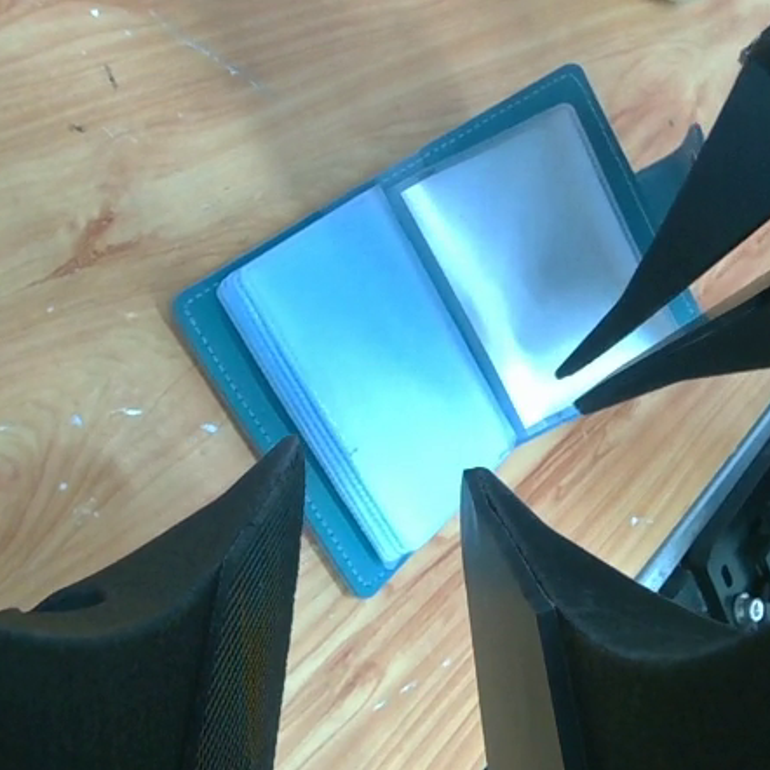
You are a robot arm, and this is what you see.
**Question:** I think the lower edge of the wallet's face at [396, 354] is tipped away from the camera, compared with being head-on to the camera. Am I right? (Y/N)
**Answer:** N

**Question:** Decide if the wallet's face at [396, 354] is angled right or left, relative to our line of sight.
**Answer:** Right.

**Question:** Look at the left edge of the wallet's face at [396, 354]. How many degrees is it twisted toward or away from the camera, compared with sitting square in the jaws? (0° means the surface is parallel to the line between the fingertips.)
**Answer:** 34° toward.

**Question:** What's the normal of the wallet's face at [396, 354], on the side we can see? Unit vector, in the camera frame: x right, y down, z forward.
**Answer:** [0.55, -0.11, -0.83]

